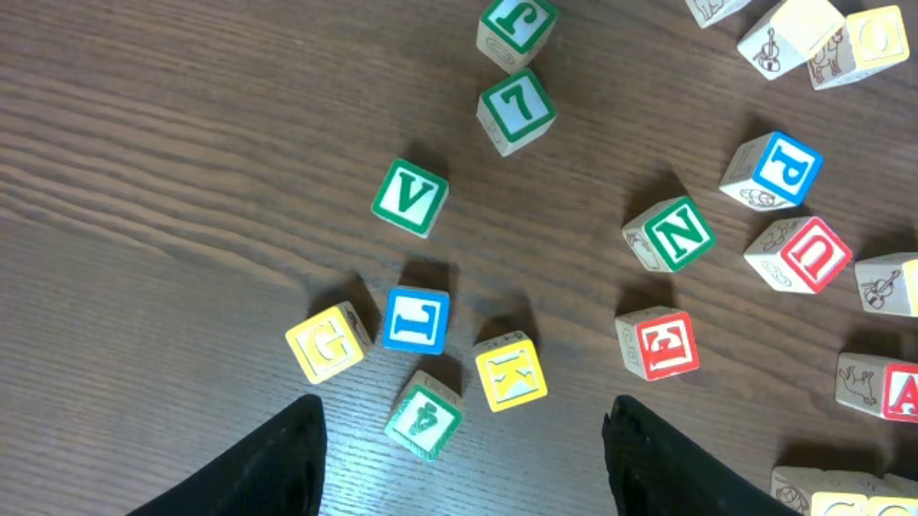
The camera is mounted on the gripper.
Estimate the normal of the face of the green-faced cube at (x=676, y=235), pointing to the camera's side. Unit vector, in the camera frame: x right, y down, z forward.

(0.01, -0.01, -1.00)

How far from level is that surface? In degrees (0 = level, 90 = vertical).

1°

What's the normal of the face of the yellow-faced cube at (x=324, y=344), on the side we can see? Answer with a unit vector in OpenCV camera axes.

(0.04, -0.02, -1.00)

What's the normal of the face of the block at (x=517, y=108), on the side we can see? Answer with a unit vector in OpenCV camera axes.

(0.01, -0.01, -1.00)

